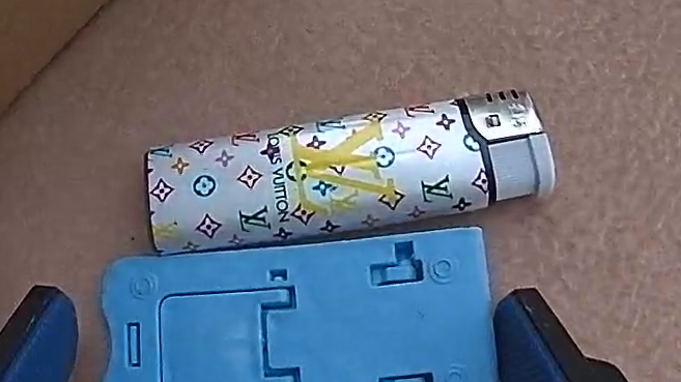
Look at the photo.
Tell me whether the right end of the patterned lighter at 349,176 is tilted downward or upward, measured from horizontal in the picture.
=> Up
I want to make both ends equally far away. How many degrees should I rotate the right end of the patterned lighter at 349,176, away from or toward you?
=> Turn it toward me by 2 degrees
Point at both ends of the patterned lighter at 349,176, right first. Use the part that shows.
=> 550,138 and 146,209
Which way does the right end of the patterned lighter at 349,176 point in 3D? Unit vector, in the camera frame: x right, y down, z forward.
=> [0.99, -0.17, 0.02]
